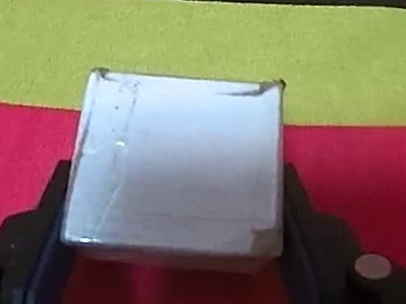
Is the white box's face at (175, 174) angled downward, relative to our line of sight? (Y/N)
N
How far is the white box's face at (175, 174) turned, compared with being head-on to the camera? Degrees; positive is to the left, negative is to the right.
5
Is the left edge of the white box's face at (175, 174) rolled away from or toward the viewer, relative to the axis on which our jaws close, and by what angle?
5 degrees away from the viewer
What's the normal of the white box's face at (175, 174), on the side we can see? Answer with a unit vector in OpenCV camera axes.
x=-0.03, y=-0.31, z=-0.95
